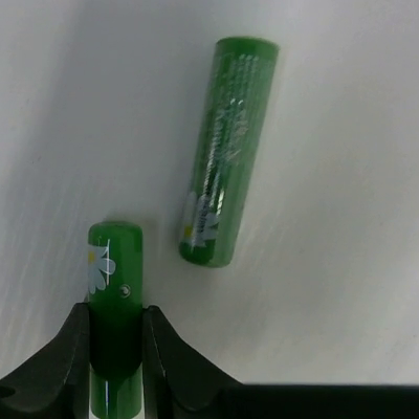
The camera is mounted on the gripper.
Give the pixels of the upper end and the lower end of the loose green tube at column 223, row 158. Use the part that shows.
column 250, row 37 and column 200, row 265
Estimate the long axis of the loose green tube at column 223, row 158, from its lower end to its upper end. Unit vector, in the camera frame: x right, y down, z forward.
[0.20, -0.98, -0.03]
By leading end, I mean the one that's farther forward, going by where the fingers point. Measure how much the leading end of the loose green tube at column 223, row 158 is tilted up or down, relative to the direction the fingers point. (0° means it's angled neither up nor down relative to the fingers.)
52° up
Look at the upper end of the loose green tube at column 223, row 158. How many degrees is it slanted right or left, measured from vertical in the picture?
12° right
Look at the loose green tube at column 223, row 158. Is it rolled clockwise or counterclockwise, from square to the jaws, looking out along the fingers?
Clockwise
